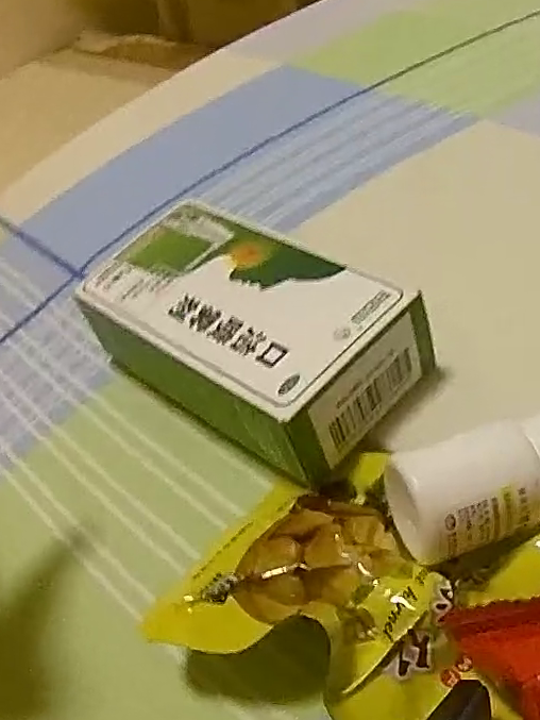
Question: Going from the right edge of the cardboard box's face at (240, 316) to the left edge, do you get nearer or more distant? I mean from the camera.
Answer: more distant

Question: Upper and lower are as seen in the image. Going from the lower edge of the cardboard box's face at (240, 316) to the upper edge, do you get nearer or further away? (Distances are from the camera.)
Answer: further away

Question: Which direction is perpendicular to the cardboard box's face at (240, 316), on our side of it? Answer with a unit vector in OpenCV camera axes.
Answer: [-0.28, -0.69, -0.67]

